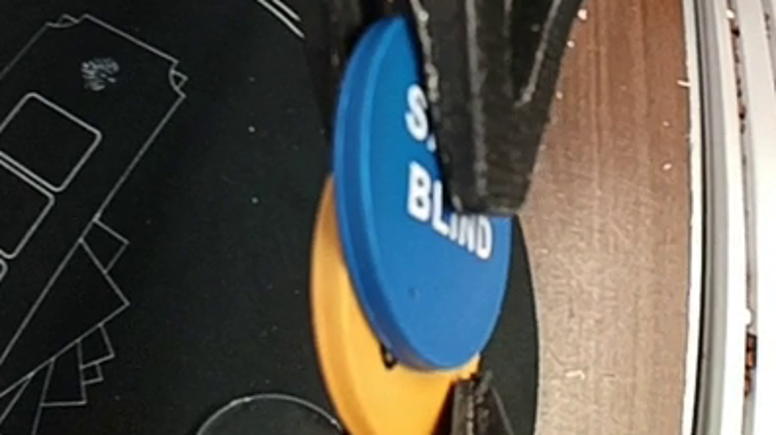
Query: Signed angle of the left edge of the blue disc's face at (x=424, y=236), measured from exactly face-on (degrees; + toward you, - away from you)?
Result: 60
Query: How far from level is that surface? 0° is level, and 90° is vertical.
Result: 53 deg
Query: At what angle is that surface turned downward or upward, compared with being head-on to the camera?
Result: down by 1 deg
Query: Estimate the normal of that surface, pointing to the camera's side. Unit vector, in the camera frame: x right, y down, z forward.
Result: (0.84, 0.00, -0.54)
